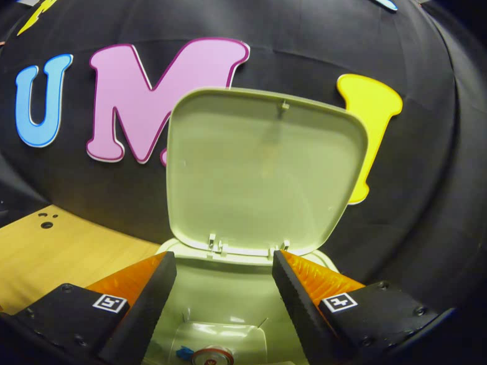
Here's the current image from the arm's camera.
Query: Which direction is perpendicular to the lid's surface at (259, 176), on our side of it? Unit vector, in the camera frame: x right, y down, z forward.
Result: x=0.02, y=0.43, z=-0.91
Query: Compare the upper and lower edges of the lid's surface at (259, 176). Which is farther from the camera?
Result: Lower
